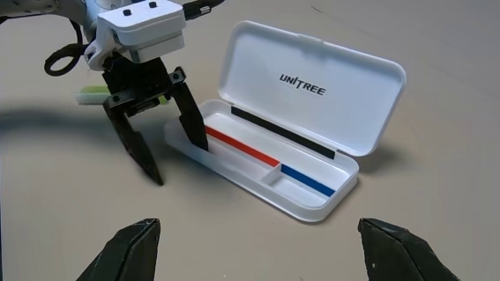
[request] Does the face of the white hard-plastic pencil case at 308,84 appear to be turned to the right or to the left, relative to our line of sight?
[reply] to the left
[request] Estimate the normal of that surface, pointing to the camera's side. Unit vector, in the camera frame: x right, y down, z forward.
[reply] x=-0.57, y=0.00, z=-0.82
